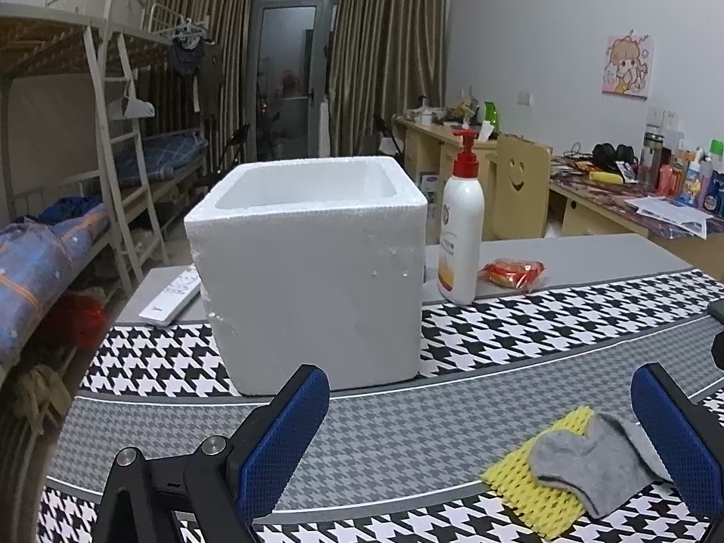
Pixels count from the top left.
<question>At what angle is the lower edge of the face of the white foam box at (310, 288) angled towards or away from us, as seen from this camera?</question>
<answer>away from us by 31°</answer>
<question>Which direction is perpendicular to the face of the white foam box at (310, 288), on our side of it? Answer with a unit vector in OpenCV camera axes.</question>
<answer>x=0.09, y=0.47, z=-0.88</answer>
